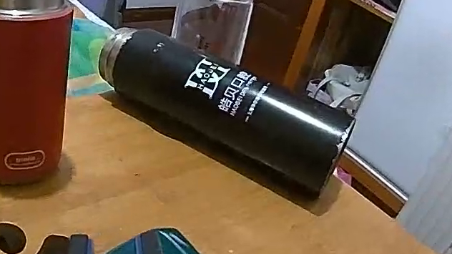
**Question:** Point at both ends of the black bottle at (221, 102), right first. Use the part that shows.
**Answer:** (337, 161) and (102, 47)

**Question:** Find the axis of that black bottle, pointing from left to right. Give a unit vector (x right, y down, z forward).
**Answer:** (0.85, 0.43, -0.29)

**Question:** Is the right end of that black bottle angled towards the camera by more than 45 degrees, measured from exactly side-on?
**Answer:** No.

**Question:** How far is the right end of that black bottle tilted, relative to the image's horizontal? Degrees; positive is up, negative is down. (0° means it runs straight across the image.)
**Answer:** -26

